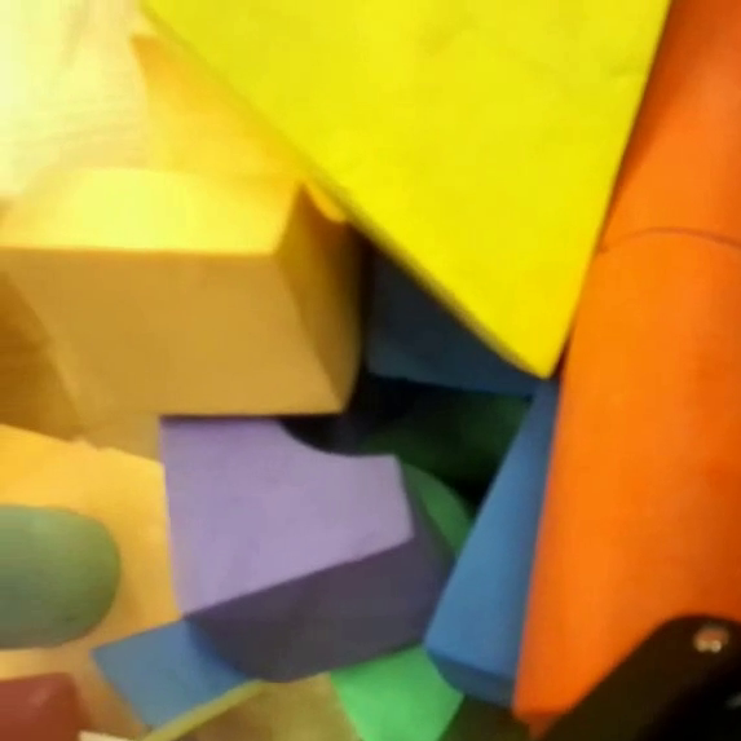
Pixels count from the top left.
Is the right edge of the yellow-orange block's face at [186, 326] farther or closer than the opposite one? closer
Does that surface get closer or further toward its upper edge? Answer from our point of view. closer
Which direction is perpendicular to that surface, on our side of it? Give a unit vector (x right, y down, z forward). (-0.16, 0.67, -0.72)
